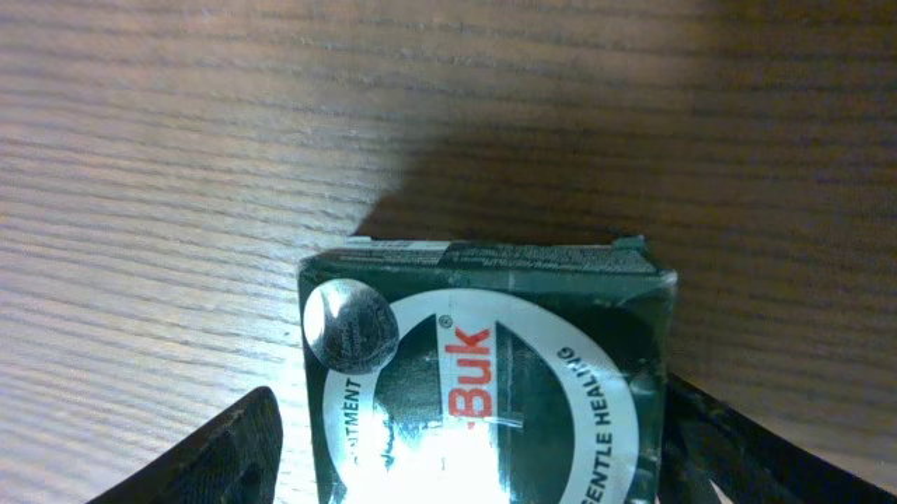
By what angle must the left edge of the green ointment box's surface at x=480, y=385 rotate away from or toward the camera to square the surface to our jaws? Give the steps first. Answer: Normal (right, down, forward): x=-0.16, y=0.21, z=-0.96
Line between the fingertips: x=1.00, y=0.01, z=0.00
Result: turn it toward the camera by 9 degrees
